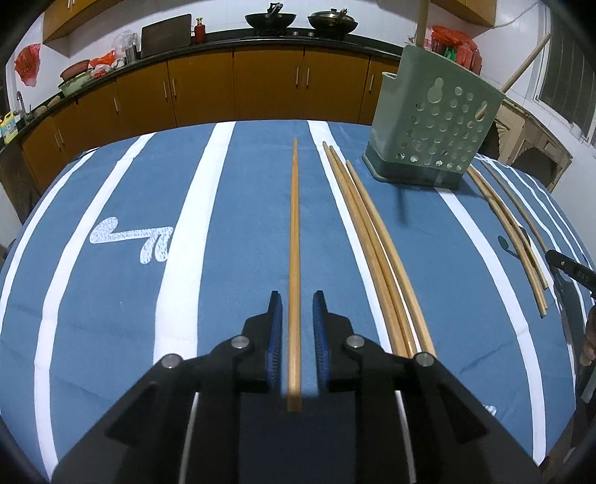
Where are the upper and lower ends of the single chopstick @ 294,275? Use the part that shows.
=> 295,138 and 294,411
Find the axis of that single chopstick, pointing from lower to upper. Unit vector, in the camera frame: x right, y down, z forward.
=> x=0.00, y=-0.77, z=0.64
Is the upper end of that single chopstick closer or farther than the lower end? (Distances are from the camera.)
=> Farther
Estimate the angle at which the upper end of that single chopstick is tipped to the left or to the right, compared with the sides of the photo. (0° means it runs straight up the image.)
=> 0 degrees
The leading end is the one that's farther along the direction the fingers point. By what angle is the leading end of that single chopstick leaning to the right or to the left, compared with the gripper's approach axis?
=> 0 degrees
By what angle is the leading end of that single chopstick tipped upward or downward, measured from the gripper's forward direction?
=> 35 degrees up
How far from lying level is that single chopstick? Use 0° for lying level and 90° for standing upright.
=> 1 degree
